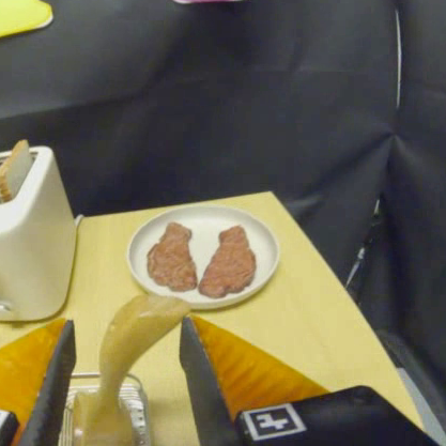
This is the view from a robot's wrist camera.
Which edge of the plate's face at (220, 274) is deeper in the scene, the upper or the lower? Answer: Upper
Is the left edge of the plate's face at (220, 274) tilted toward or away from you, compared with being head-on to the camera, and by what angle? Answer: 0 deg
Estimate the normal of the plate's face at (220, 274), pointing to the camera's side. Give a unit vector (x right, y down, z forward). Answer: x=-0.02, y=-0.76, z=-0.65
